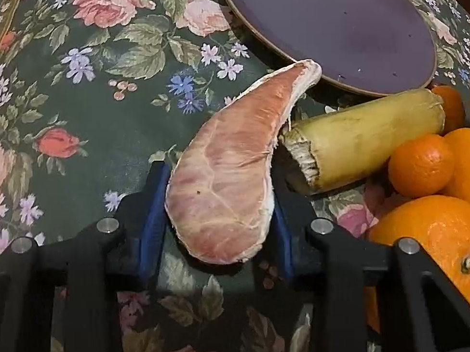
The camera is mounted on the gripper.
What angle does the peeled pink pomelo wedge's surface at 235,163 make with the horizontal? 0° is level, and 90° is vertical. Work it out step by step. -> Normal (right, down, forward): (-0.22, -0.55, -0.80)
Up: (0.19, -0.39, -0.90)
Result: 26°
